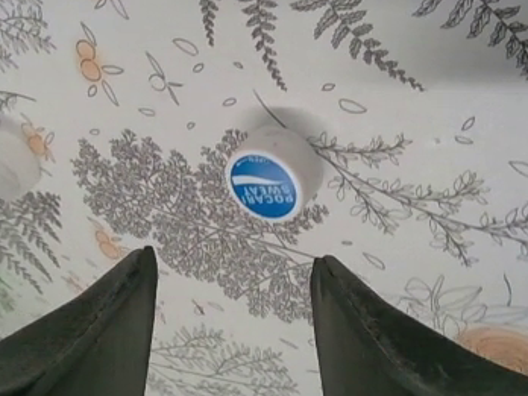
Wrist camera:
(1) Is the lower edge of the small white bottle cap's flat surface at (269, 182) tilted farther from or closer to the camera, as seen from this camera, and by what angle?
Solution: Farther by 33°.
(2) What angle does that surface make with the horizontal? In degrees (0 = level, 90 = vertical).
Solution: 2°.
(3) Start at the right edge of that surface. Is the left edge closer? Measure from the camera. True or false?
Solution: False.
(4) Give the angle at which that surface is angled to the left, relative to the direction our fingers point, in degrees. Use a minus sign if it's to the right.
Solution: 29
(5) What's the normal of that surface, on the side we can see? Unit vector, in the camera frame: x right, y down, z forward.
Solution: (-0.44, 0.51, -0.74)
